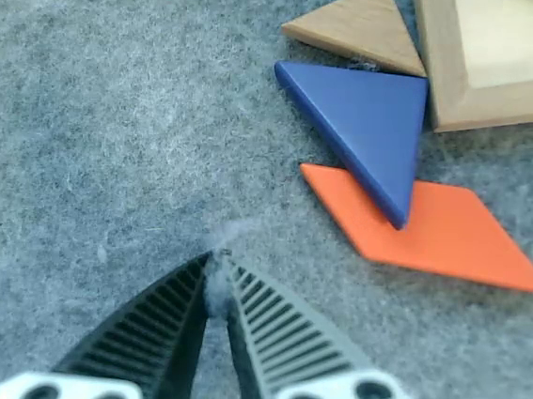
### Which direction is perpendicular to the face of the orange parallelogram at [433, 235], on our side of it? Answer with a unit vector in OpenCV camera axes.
[-0.15, -0.15, -0.98]

